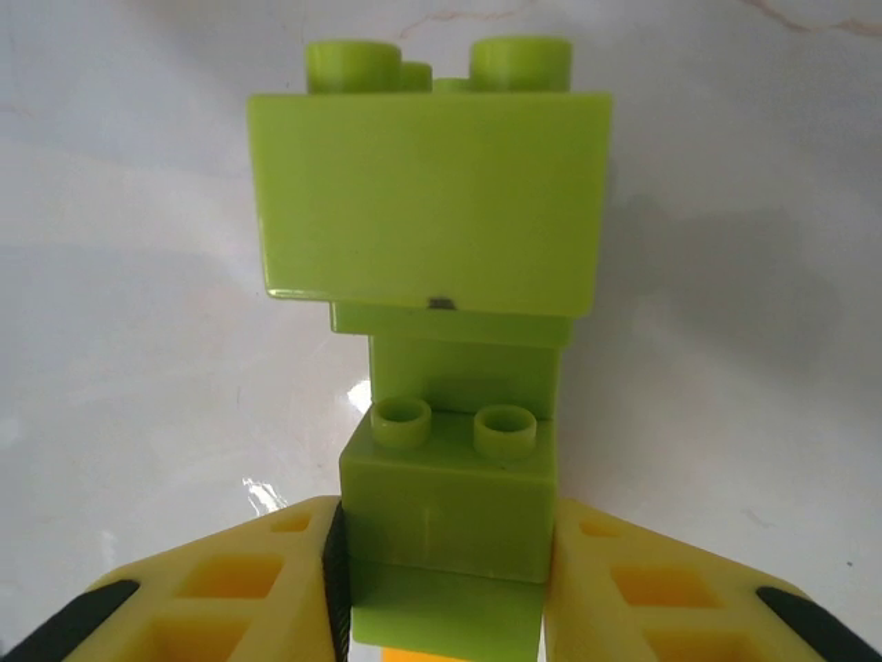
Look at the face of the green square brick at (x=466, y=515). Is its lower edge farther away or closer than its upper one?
Farther away
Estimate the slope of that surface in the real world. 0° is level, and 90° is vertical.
18 degrees
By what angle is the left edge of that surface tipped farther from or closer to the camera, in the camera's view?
Farther by 9 degrees
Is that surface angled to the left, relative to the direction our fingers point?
Yes
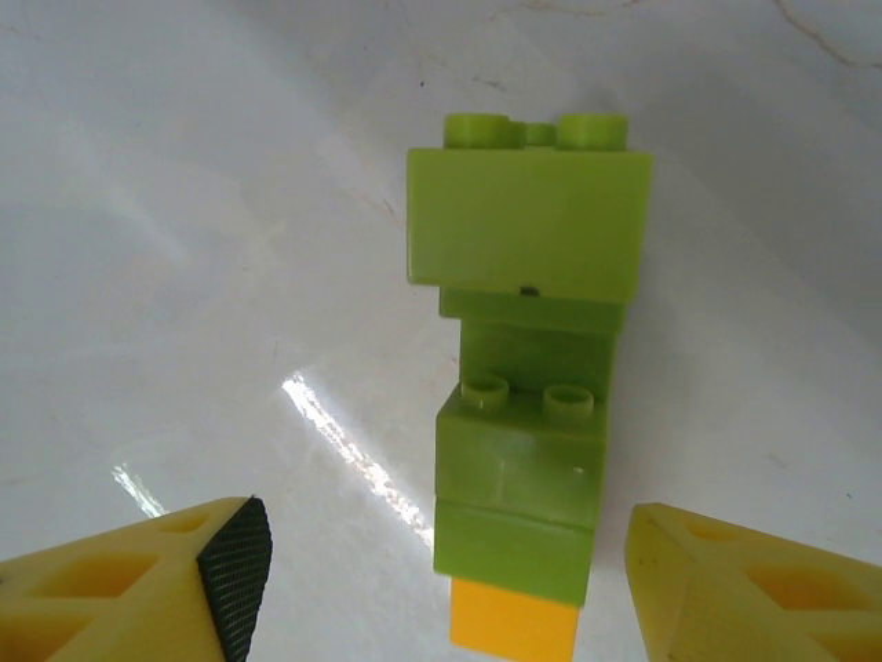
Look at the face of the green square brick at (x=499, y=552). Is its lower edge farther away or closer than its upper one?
Farther away
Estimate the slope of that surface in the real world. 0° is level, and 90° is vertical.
13 degrees
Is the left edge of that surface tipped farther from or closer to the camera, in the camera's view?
Farther
